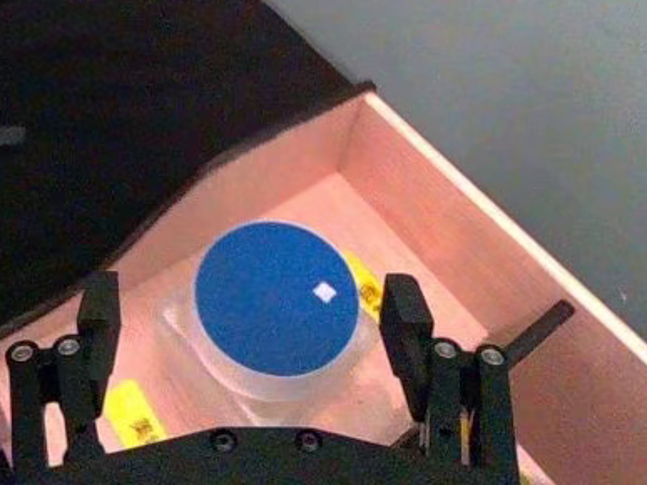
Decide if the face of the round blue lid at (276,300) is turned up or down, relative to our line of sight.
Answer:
Up.
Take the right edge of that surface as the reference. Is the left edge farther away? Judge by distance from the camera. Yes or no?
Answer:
No.
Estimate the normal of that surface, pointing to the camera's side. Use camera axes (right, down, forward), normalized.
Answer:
(0.18, -0.53, -0.83)
